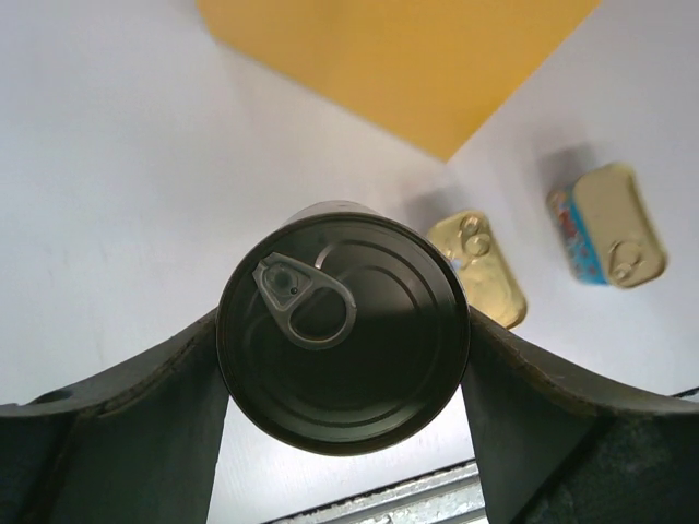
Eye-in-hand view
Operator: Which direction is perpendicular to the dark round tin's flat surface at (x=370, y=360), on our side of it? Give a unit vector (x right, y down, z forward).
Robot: x=0.02, y=0.11, z=-0.99
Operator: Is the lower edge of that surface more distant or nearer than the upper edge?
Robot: more distant
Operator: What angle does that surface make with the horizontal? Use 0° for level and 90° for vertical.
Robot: 9°
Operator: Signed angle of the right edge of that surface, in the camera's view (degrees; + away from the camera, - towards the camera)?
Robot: 4
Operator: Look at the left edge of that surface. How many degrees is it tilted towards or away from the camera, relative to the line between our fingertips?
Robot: towards the camera by 1°
